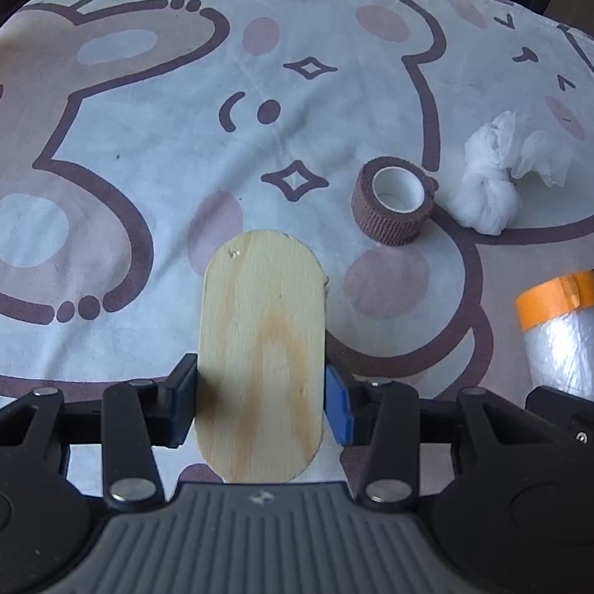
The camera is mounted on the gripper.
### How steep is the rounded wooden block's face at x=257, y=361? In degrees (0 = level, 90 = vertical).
7°

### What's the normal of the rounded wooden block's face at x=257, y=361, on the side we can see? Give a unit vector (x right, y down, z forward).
x=0.07, y=-0.20, z=-0.98

